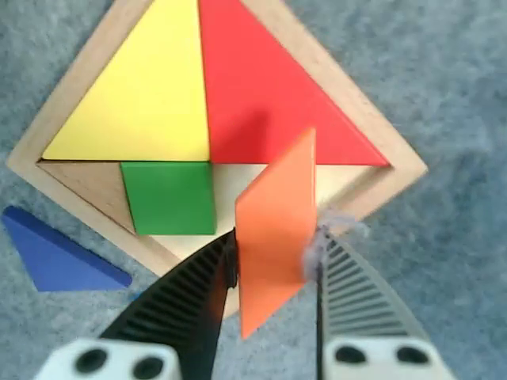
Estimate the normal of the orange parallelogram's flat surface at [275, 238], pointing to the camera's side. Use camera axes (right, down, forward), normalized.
x=-0.12, y=0.35, z=-0.93
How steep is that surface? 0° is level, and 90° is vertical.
7°
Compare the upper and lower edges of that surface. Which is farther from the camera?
Lower
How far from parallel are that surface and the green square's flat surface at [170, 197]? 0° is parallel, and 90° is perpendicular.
7°
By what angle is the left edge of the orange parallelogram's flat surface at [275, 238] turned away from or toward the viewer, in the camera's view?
5° away
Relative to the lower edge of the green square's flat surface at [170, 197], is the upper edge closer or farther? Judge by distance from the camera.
Closer
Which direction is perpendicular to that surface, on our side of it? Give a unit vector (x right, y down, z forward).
x=-0.06, y=0.44, z=-0.90
